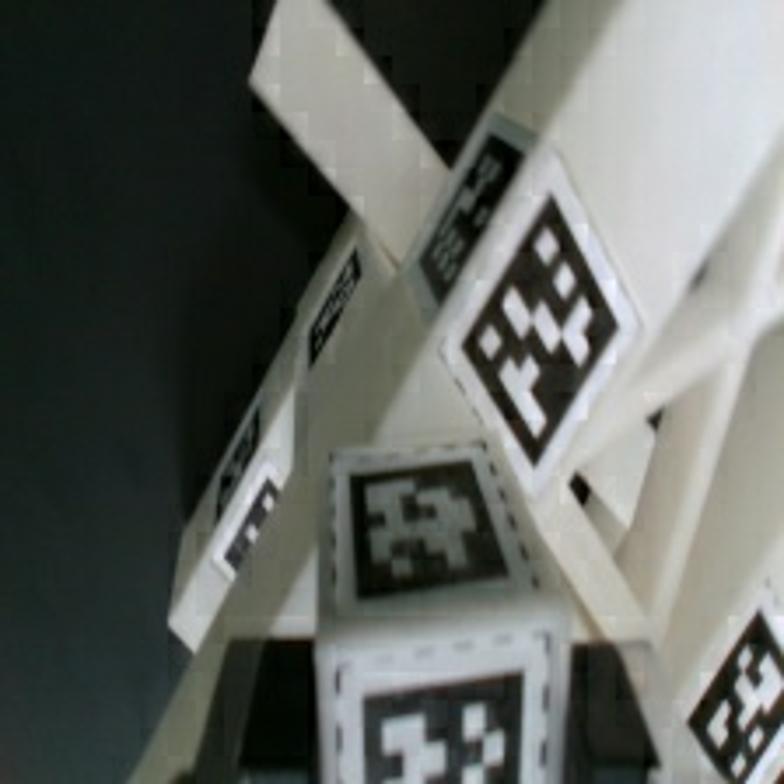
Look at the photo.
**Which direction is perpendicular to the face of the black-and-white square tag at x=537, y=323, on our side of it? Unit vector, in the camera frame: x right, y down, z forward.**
[0.12, 0.33, -0.94]

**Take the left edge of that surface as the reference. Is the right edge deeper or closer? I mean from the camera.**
Deeper.

